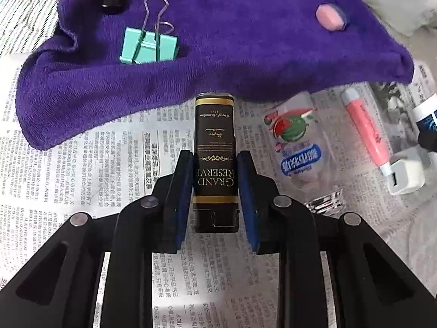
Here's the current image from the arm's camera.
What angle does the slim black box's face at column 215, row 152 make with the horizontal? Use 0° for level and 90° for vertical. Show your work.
Normal (right, down, forward): (0.00, -0.18, -0.98)
Up: (0.18, -0.22, -0.96)
Result: 11°.

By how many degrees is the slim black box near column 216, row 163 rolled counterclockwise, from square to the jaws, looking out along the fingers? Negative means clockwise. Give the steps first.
Ends: upper column 214, row 93; lower column 218, row 233
Axis, lower to upper (right, down, forward): (-0.03, -0.98, 0.17)
Fingers: (-0.03, -0.52, 0.85)
Result: 2

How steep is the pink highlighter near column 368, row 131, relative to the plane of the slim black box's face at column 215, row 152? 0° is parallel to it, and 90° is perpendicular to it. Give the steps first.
Ends: lower column 389, row 174; upper column 344, row 89
Axis, upper to lower (right, down, forward): (0.36, 0.92, -0.19)
Other normal: (0.00, -0.18, -0.98)
Result: 1°.

